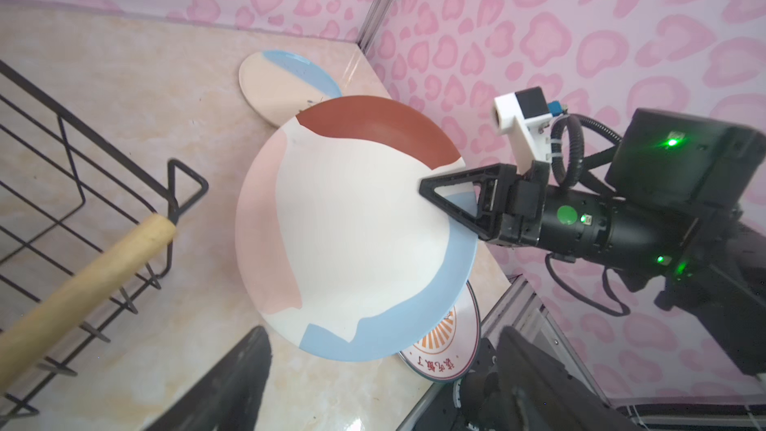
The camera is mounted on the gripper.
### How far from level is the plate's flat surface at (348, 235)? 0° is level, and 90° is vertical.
39 degrees

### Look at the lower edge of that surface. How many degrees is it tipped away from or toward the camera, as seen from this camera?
3 degrees toward

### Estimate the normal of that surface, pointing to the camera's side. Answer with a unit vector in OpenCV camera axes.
[-0.04, -0.11, -0.99]

